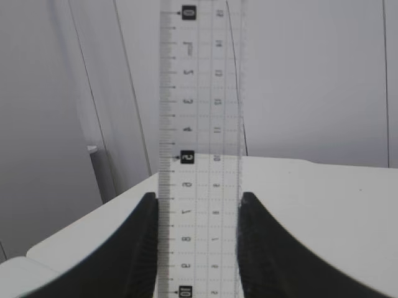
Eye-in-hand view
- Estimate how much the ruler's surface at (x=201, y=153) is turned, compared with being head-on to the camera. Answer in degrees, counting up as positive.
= -5
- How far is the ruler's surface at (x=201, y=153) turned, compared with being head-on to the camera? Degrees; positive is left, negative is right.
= -2
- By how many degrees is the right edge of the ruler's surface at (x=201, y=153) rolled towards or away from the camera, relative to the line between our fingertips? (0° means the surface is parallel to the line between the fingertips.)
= away by 1°
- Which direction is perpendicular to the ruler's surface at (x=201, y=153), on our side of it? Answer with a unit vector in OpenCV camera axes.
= (0.03, 0.07, -1.00)
